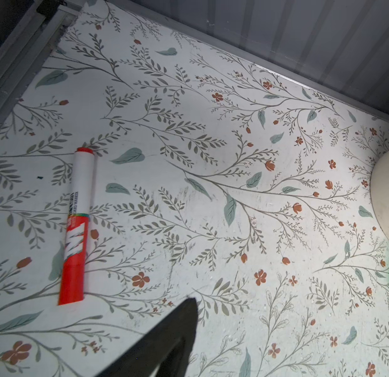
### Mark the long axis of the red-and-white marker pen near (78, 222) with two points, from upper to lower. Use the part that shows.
(85, 147) and (70, 302)

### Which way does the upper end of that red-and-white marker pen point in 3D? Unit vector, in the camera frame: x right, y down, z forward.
(-0.04, -0.94, 0.33)

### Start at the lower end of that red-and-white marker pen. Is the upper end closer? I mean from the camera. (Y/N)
N

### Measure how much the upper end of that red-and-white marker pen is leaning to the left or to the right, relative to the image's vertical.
5° right

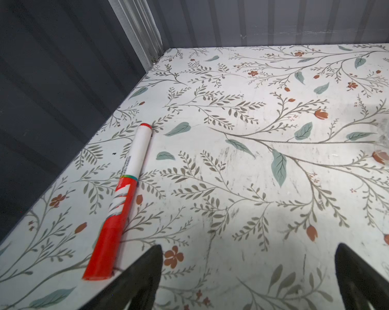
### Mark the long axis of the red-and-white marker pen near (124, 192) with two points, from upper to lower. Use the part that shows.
(146, 123) and (97, 280)

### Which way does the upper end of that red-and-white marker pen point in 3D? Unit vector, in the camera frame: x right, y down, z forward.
(0.06, -0.79, 0.61)

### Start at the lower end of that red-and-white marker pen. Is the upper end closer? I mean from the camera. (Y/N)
N

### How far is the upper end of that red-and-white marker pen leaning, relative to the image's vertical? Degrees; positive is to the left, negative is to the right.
-17

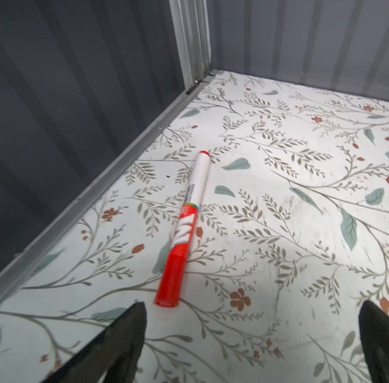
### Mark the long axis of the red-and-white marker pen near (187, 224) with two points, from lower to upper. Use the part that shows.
(165, 307) and (206, 151)

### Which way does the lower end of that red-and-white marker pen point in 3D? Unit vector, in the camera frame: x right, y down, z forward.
(-0.21, 0.77, -0.61)

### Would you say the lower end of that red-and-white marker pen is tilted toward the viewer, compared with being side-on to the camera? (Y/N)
Y

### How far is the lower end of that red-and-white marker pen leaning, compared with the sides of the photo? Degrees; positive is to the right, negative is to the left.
-15

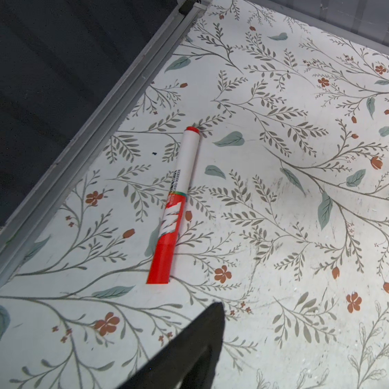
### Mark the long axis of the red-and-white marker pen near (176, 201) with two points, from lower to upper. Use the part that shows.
(157, 283) and (193, 126)

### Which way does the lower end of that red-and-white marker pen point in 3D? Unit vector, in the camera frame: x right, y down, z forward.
(-0.17, 0.95, -0.27)

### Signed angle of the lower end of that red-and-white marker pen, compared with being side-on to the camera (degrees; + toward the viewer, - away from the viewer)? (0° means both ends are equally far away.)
15

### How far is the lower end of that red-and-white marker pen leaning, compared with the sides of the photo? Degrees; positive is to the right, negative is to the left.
-13

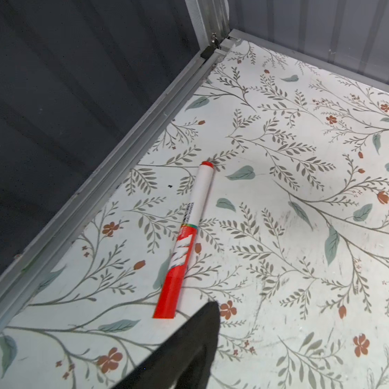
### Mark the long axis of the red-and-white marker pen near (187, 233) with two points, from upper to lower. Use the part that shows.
(207, 161) and (163, 318)

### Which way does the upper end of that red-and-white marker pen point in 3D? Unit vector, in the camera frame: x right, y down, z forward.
(0.24, -0.91, 0.35)

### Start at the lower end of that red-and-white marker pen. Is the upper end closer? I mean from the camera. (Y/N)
N

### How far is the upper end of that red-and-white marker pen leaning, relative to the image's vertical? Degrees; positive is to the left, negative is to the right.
-16

